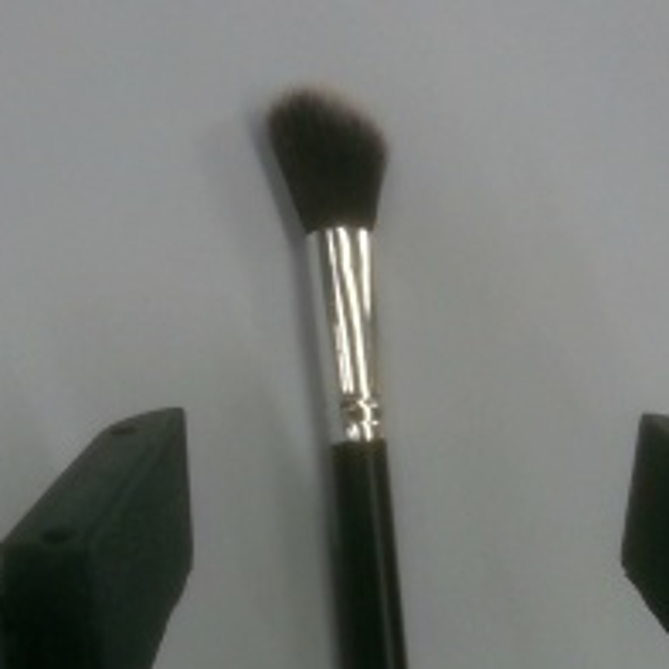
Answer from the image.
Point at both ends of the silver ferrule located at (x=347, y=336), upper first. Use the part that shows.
(x=335, y=227) and (x=359, y=441)
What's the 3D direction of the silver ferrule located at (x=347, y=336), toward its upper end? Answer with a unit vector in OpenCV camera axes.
(-0.11, -0.98, 0.17)
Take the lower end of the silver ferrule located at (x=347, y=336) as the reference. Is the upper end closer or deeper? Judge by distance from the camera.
Deeper
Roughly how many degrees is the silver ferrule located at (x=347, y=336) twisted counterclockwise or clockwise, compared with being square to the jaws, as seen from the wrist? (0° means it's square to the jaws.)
Counterclockwise by 7 degrees
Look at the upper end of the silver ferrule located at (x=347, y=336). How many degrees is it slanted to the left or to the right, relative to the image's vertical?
To the left by 6 degrees
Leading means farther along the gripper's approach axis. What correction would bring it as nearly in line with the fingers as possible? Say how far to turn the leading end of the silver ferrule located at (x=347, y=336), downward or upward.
Turn it downward by 68 degrees
